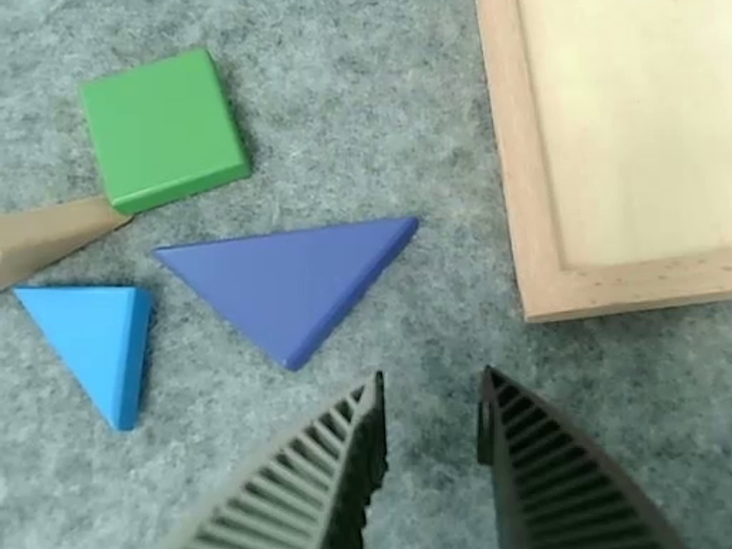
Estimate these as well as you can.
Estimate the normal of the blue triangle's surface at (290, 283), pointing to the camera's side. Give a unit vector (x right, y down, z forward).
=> (-0.17, -0.26, -0.95)
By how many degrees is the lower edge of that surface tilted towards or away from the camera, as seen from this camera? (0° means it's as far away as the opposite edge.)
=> towards by 15°
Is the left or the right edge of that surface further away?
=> left
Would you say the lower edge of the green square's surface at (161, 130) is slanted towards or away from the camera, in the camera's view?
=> towards
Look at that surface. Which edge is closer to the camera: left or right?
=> right
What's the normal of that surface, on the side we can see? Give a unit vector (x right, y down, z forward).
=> (-0.18, -0.25, -0.95)
